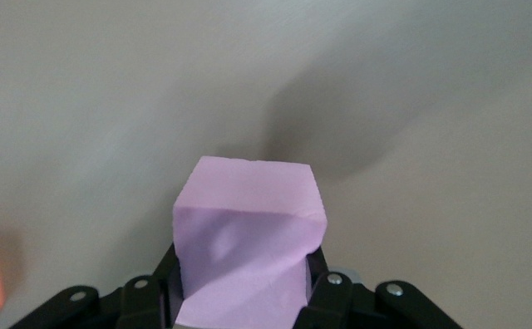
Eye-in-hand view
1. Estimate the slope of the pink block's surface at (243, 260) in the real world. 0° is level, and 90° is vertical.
2 degrees
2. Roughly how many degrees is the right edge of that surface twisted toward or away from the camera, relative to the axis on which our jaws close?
Toward by 1 degree
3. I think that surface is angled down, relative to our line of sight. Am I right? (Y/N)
Y
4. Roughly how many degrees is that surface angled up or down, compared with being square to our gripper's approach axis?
Down by 7 degrees
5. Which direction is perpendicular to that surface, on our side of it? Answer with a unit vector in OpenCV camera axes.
(-0.01, 0.34, -0.94)
